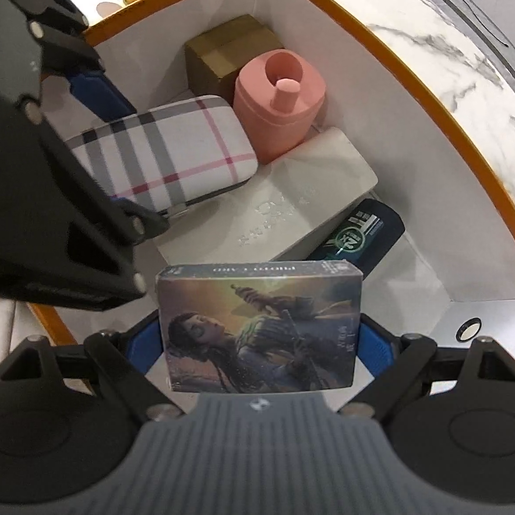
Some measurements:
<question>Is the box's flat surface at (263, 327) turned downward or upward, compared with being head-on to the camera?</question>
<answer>Down.</answer>
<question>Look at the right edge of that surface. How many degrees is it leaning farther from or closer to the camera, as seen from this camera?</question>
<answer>Farther by 2°.</answer>
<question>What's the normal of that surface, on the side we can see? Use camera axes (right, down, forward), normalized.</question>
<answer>[0.02, 0.19, -0.98]</answer>
